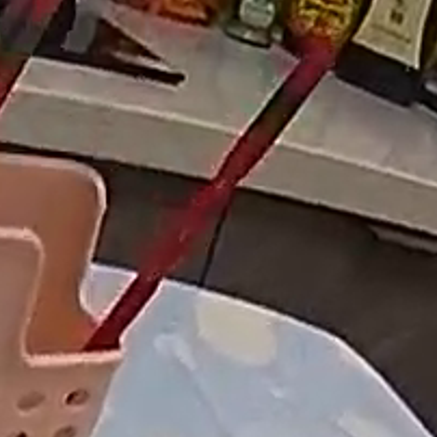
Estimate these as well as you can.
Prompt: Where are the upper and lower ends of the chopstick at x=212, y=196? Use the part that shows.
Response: x=334, y=39 and x=89, y=354

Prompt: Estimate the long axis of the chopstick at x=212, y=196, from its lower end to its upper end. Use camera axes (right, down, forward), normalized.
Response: (0.61, -0.78, 0.13)

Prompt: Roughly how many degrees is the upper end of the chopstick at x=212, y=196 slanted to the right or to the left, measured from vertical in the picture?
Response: To the right by 38°

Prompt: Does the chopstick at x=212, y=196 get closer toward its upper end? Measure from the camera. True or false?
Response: False

